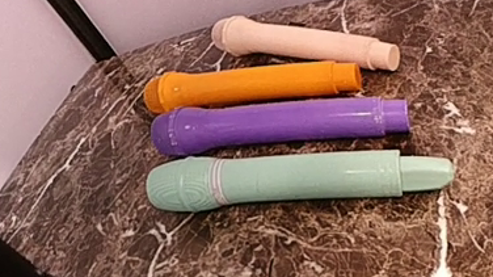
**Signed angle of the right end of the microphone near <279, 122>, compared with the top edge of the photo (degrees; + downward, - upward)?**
-5

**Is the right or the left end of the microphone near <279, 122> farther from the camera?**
Left.

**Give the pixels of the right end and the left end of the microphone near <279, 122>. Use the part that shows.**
<408, 116> and <151, 138>

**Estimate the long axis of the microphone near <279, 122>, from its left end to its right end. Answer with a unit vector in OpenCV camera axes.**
x=0.91, y=-0.09, z=-0.41

